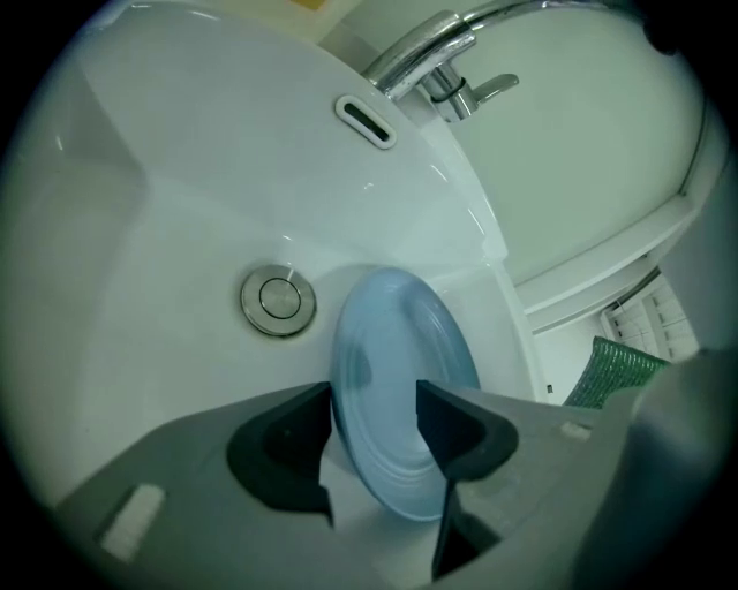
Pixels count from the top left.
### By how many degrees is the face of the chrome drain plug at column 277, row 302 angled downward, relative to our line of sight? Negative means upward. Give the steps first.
Normal (right, down, forward): (0.66, -0.32, -0.68)
Result: -17

